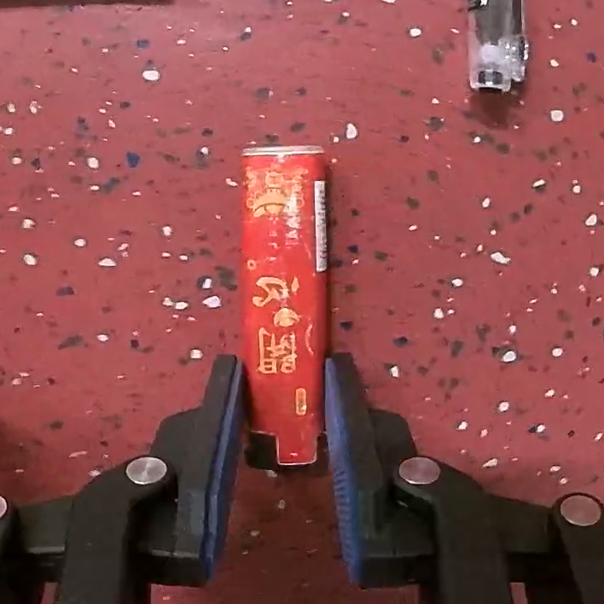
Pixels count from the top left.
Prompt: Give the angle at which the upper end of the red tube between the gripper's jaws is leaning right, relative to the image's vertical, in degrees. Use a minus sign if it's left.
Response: 0

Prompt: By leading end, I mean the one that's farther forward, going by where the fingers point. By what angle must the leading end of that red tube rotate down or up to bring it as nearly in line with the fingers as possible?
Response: turn it down by 74 deg

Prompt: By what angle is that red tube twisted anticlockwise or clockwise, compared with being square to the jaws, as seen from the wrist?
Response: 0 deg

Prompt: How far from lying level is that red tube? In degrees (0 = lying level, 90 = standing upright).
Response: 7 deg

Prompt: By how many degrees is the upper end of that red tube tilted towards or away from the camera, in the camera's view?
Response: towards the camera by 8 deg

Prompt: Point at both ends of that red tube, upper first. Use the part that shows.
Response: <284, 145> and <285, 468>

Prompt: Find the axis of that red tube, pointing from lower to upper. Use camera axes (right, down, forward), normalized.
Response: x=0.00, y=-0.99, z=-0.12

